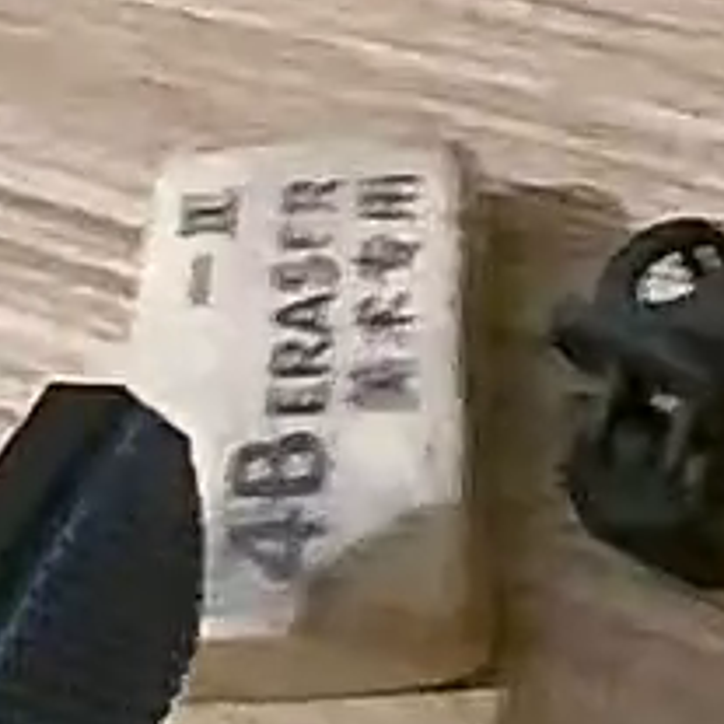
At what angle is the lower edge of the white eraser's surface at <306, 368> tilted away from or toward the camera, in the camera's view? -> 32° toward
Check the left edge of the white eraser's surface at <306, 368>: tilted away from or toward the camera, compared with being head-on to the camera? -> away
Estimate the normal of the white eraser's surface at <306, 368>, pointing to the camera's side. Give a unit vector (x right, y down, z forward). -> [-0.23, -0.51, -0.83]
